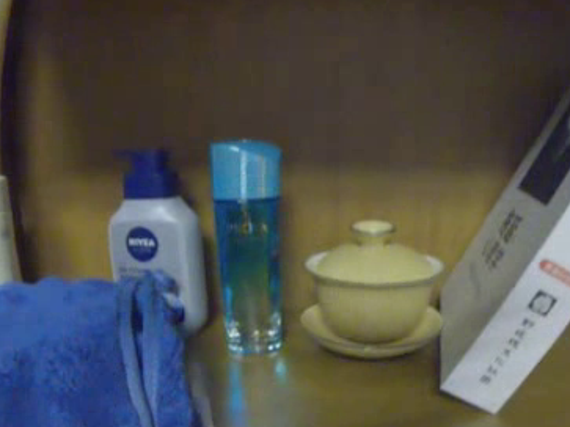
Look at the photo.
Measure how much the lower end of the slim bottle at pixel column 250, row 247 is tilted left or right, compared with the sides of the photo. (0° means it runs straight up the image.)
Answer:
right by 3°
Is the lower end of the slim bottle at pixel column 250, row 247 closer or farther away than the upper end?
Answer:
farther away
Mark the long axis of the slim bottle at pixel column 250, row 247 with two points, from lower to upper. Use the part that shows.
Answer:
column 258, row 354 and column 247, row 140
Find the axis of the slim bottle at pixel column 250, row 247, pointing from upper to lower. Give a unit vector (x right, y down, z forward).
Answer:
[0.01, 0.97, 0.24]
